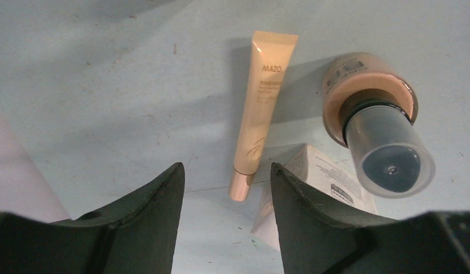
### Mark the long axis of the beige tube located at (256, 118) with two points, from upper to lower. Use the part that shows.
(276, 31) and (237, 200)

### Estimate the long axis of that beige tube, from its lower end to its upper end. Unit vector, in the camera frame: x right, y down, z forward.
[0.16, -0.86, -0.49]

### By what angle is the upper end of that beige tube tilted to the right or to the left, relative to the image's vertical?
to the right by 13°

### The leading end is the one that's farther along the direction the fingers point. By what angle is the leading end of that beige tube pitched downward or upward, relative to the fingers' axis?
upward by 70°

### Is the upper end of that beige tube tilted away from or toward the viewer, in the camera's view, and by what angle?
toward the viewer by 27°

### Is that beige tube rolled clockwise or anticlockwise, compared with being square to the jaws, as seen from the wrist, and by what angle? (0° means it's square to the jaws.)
clockwise by 9°

